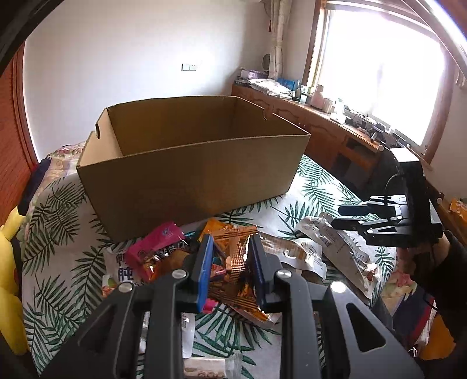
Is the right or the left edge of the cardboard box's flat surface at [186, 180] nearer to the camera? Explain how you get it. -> Normal (right, down, forward): (0.48, 0.65, -0.59)
Result: The left edge.
